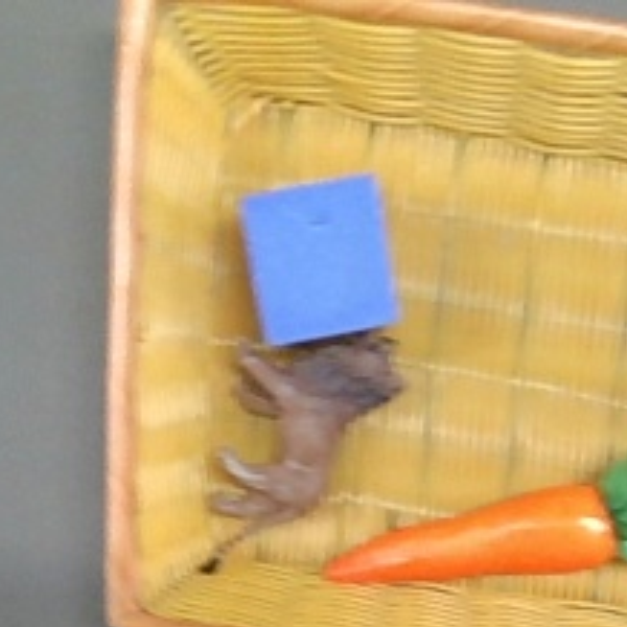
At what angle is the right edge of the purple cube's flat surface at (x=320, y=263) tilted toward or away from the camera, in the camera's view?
1° toward the camera
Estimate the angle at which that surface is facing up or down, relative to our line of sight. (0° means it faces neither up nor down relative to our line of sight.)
6° up
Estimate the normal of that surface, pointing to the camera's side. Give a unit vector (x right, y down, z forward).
[-0.03, -0.07, -1.00]
